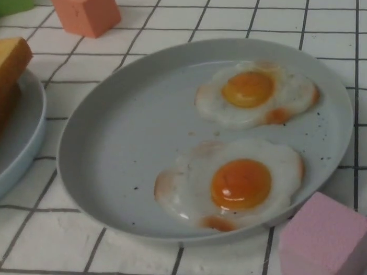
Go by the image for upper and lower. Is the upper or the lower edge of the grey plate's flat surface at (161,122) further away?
Upper.

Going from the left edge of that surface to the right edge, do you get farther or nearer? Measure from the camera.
Nearer.

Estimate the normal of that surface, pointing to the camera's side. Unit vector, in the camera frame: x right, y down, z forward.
[-0.29, -0.69, -0.66]

